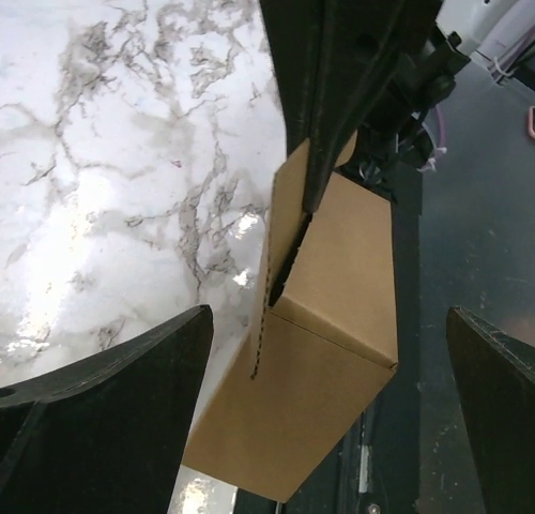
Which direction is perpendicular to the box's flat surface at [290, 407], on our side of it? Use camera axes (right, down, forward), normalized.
(-0.23, 0.46, -0.86)

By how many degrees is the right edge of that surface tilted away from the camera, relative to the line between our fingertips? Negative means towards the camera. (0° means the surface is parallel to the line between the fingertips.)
-4

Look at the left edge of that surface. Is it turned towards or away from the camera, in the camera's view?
away

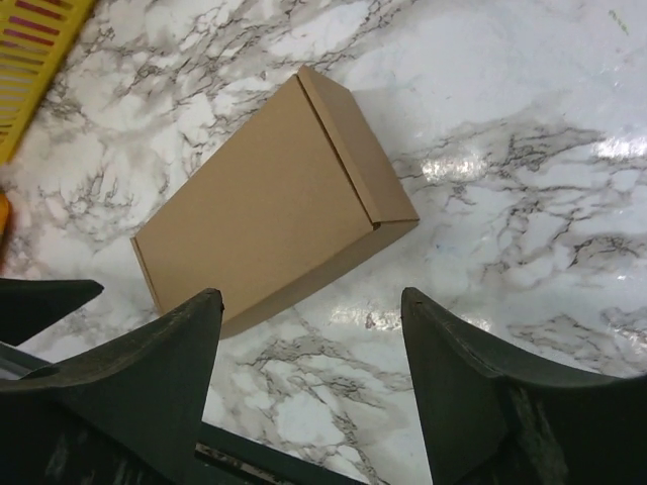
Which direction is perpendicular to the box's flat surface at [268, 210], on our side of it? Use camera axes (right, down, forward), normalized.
(-0.55, 0.06, -0.84)

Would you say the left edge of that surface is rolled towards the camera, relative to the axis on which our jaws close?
no

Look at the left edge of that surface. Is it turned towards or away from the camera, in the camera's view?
away

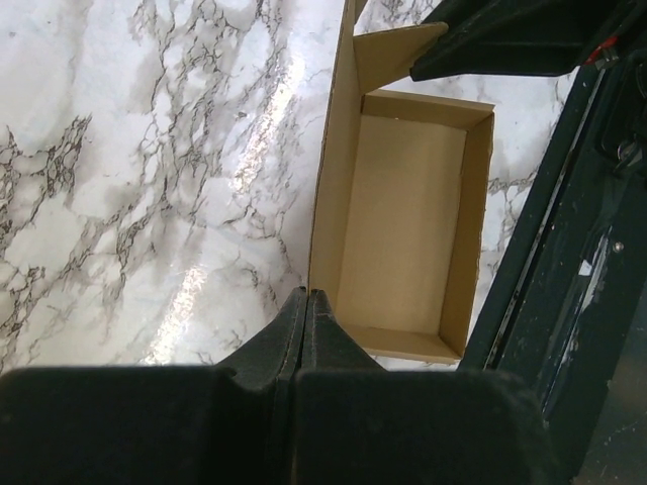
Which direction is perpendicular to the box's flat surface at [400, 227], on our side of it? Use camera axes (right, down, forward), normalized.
(-0.03, 0.08, -1.00)

